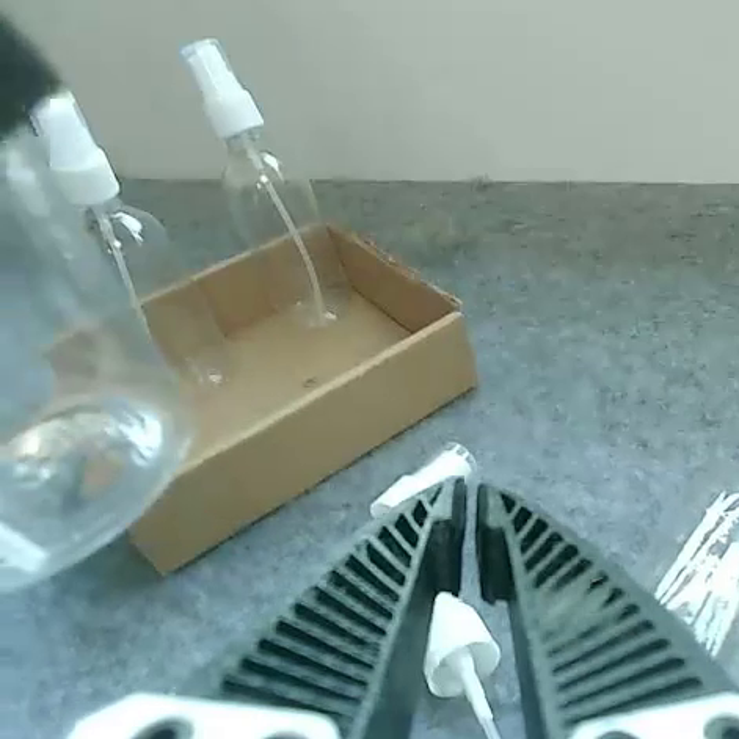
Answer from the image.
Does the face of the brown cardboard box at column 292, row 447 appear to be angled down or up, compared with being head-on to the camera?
Down.
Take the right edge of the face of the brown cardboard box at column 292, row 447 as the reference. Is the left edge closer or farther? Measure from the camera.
Closer.
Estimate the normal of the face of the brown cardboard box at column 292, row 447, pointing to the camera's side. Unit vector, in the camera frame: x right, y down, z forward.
x=0.41, y=0.48, z=-0.77
